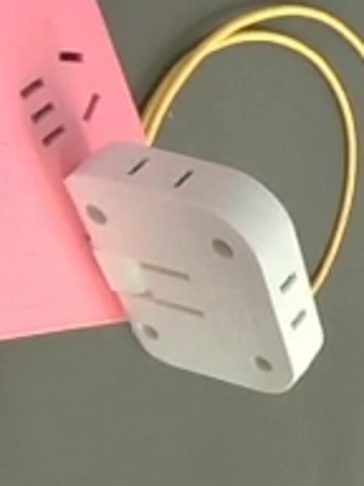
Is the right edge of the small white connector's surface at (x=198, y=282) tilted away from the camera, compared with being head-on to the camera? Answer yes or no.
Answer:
no
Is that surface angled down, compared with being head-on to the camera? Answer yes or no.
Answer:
yes
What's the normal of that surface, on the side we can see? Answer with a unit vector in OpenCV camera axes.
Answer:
x=-0.58, y=0.59, z=-0.57
